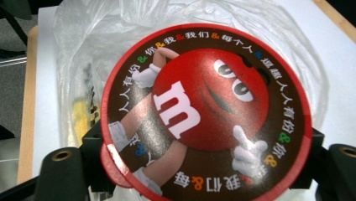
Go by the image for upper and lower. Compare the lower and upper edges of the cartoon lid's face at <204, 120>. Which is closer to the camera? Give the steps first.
Normal (right, down, forward): (0.00, -0.41, -0.91)
Result: Lower.

